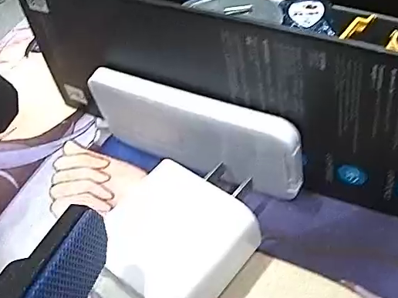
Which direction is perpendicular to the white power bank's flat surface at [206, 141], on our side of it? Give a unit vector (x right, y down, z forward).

(-0.49, 0.71, -0.50)

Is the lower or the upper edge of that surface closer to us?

Upper

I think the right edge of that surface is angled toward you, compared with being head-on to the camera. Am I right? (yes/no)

Yes

